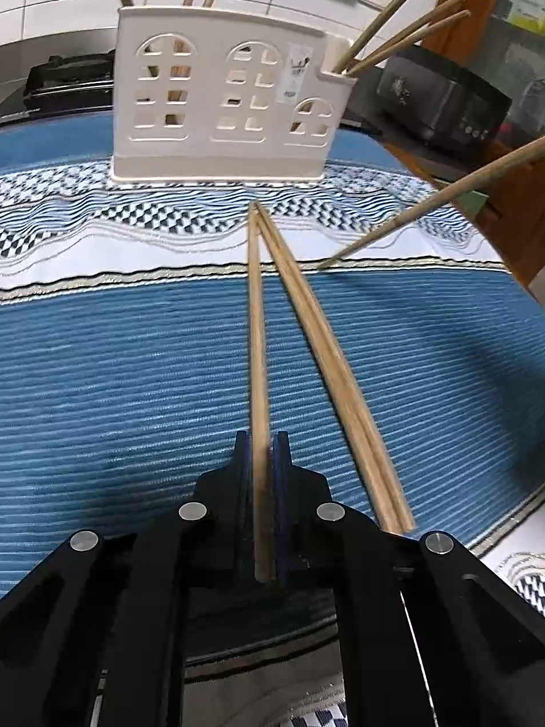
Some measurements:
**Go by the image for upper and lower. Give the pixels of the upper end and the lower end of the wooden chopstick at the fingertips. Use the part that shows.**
(253,210) and (266,581)

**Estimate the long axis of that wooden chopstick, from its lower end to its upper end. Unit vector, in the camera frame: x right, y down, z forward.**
[-0.05, -0.79, 0.61]

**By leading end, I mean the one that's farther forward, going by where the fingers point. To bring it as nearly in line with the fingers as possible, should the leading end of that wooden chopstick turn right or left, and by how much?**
turn it right by 2°

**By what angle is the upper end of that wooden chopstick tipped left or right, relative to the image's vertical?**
left by 2°

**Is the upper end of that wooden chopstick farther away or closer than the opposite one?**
farther away

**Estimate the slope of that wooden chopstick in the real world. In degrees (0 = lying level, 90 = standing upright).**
5°

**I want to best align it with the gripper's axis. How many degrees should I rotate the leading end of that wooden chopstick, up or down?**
turn it down by 35°

